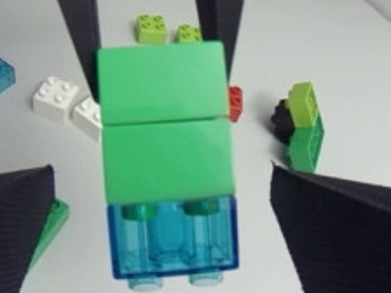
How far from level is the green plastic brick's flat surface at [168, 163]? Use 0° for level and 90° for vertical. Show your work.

Normal (right, down, forward): [0.08, 0.00, -1.00]
Up: [0.27, -0.62, -0.74]
Result: 41°.

